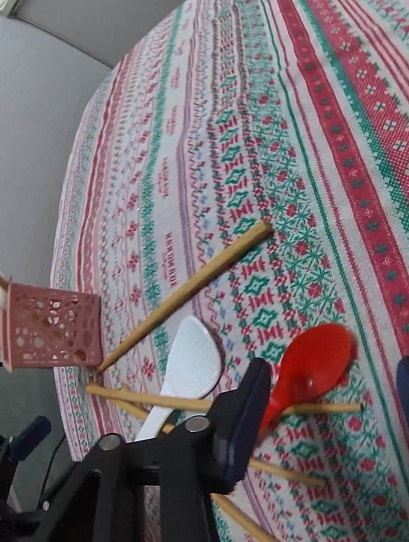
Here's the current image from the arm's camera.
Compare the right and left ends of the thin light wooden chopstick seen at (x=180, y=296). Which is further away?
the left end
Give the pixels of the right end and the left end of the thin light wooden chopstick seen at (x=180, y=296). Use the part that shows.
(x=270, y=224) and (x=98, y=373)
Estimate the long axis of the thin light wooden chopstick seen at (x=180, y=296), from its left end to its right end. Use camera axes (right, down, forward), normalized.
x=0.63, y=-0.52, z=-0.58
